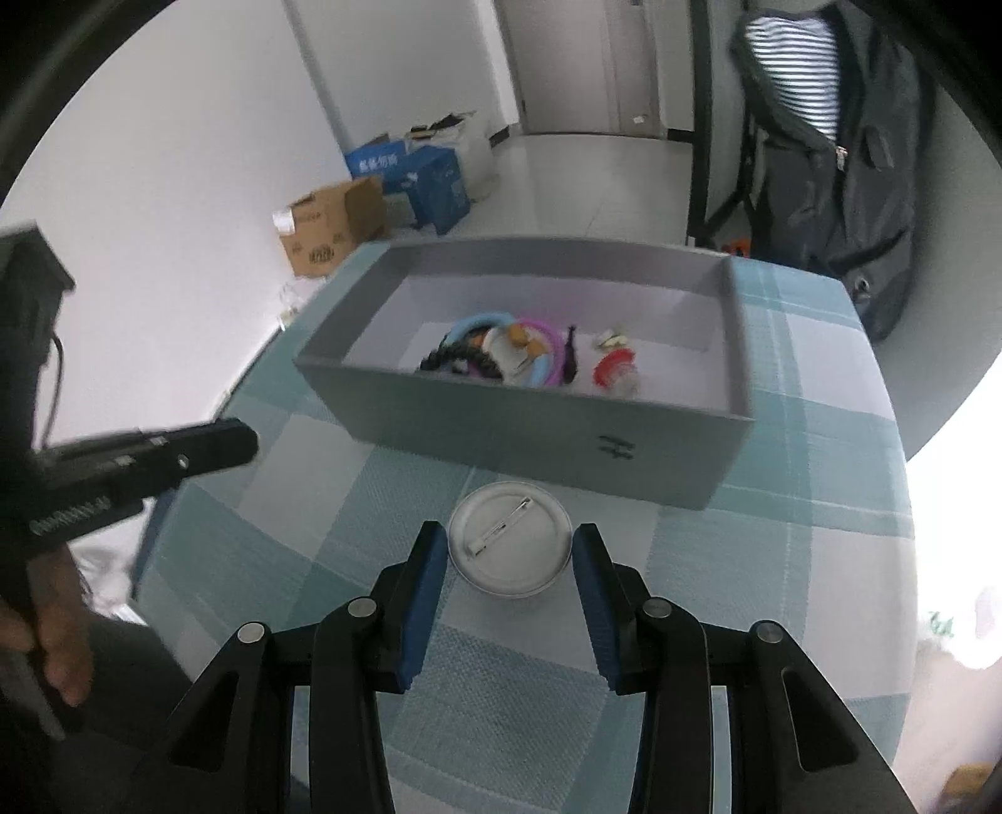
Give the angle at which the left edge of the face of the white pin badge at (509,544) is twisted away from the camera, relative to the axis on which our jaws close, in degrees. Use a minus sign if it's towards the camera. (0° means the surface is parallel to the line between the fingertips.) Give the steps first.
Normal (right, down, forward): [-0.01, -0.61, -0.79]
Line between the fingertips: [1.00, 0.00, -0.03]
Result: 0

